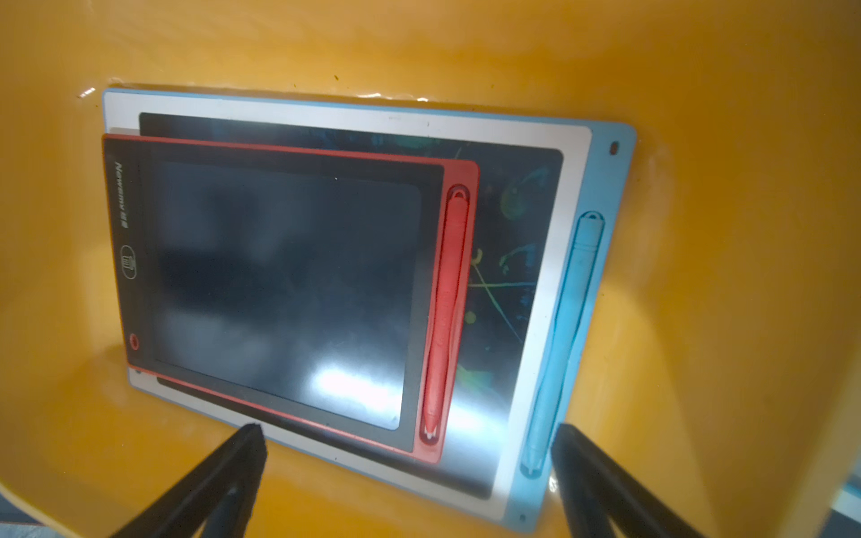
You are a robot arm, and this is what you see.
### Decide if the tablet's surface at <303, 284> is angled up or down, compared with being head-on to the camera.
down

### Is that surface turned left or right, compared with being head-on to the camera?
left

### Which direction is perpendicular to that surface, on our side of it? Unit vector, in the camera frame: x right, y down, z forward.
(-0.18, 0.22, -0.96)

